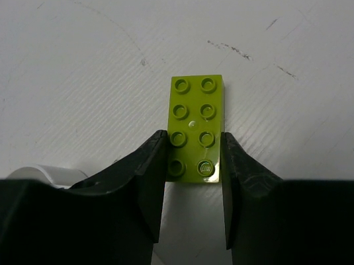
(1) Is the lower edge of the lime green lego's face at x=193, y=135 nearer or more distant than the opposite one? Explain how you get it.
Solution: Normal (right, down, forward): x=-0.22, y=-0.21, z=-0.95
Result: Nearer
